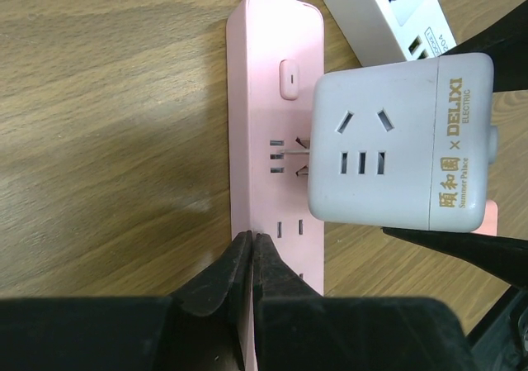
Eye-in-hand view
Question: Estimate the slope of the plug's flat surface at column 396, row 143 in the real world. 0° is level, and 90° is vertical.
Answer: 59 degrees

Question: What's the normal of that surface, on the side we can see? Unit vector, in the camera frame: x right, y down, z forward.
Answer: (-0.49, -0.06, -0.87)

